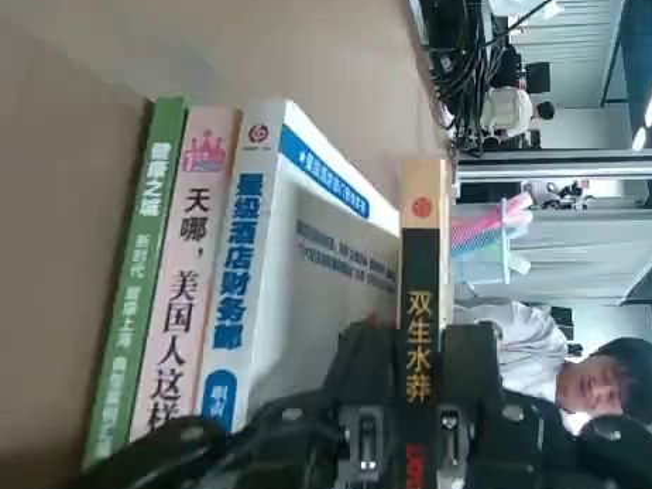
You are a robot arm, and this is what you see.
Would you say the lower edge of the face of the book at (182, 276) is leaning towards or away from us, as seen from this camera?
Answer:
towards
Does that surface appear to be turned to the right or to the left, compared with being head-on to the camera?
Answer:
left
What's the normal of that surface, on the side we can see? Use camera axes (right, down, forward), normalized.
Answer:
x=-0.32, y=-0.20, z=-0.93
